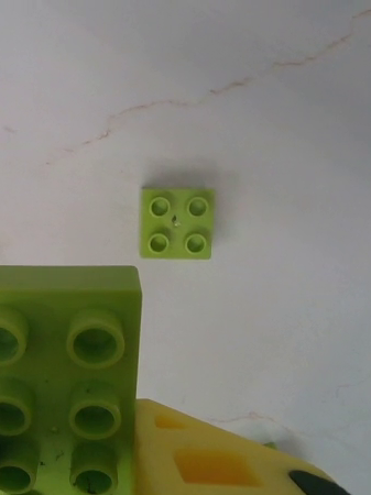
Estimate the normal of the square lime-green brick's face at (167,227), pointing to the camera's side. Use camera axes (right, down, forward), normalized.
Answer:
x=0.14, y=0.13, z=-0.98
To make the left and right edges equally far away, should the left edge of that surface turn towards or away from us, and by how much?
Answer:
Turn it 6 degrees away from us
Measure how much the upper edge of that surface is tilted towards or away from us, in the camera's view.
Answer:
5 degrees towards
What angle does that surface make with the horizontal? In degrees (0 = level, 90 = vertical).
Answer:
2 degrees
